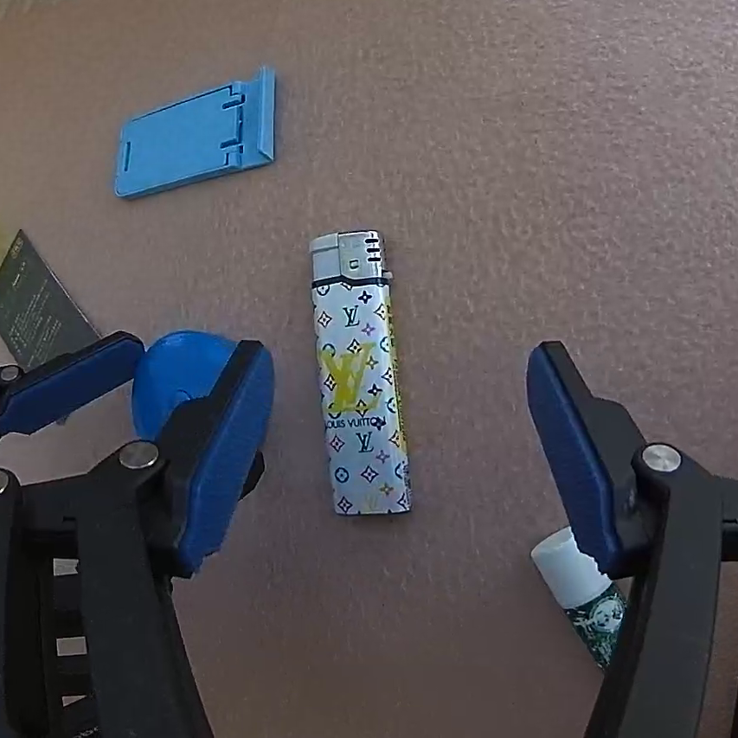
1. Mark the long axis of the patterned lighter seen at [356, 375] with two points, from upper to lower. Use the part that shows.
[344, 231] and [371, 517]
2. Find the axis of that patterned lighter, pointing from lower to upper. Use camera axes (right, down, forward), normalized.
(-0.09, -0.99, 0.05)
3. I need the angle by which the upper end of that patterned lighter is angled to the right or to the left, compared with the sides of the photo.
Left by 5 degrees.
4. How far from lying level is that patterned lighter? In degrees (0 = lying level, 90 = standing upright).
0 degrees.
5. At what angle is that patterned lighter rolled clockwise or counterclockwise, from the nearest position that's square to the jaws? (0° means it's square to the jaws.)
CCW by 7 degrees.
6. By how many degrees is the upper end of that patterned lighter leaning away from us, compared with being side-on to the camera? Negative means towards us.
3
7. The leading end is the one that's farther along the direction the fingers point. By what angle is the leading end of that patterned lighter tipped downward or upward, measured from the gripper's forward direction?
Up by 56 degrees.
